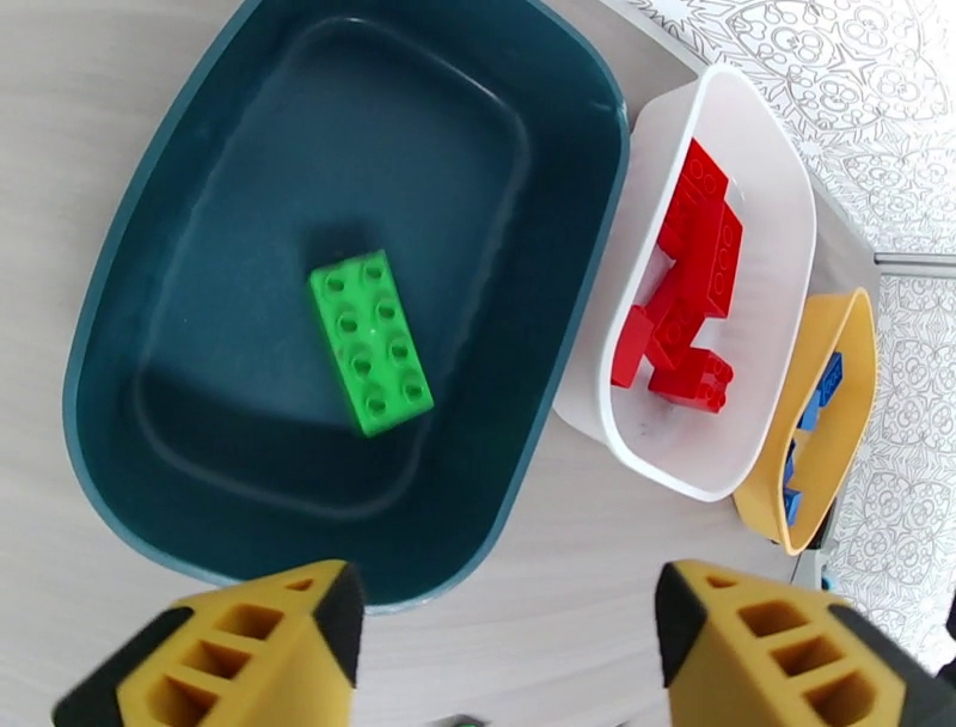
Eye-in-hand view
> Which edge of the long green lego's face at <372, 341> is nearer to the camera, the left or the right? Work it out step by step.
Normal (right, down, forward): [0.46, 0.05, -0.88]
Result: Left
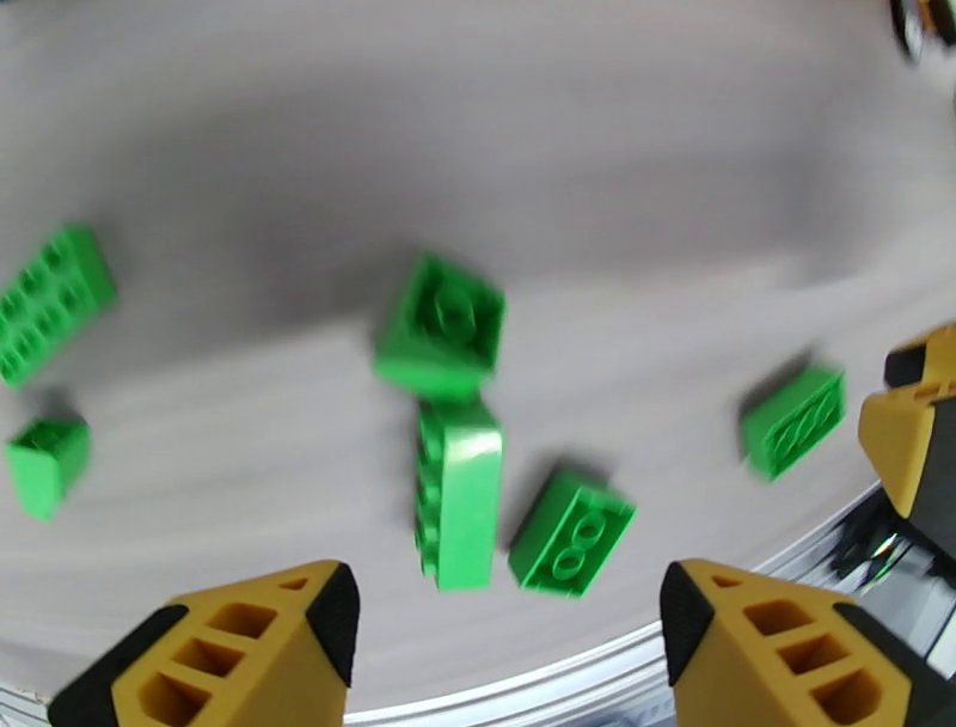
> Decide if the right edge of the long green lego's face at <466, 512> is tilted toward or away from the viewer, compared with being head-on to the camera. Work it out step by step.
Normal (right, down, forward): [0.25, 0.24, -0.94]
Result: Away
